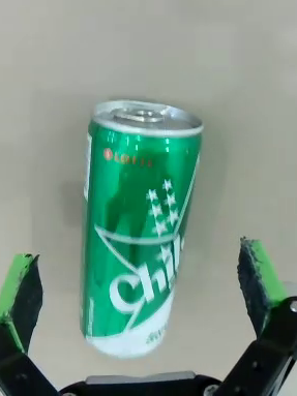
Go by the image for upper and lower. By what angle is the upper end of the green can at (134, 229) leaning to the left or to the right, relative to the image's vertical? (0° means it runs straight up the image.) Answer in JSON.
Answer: {"direction": "right", "degrees": 5}
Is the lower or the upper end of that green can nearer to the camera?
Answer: The upper end.
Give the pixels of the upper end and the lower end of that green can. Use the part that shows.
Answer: (145, 102) and (123, 357)
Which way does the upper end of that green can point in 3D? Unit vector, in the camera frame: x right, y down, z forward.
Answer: x=0.09, y=-0.89, z=-0.44
